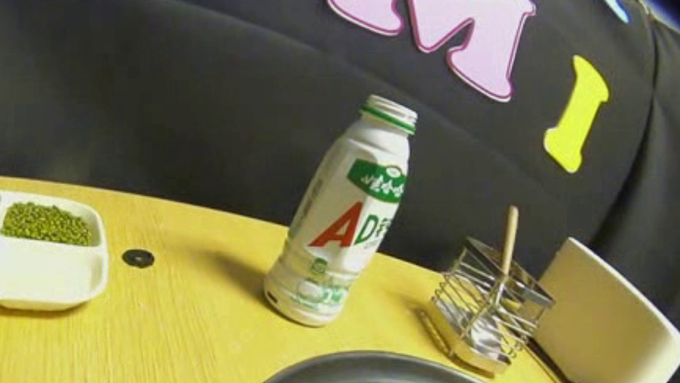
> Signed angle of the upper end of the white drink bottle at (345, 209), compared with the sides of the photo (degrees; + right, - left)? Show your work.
Ends: upper (391, 100); lower (290, 318)
Result: 25
